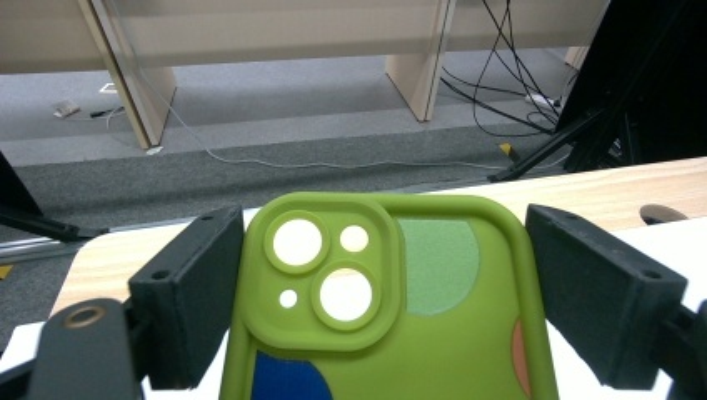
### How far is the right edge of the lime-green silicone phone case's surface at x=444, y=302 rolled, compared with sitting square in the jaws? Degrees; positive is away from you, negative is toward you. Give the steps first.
Normal (right, down, forward): x=0.01, y=-0.26, z=-0.96
Line between the fingertips: x=1.00, y=0.00, z=0.00
Result: 1

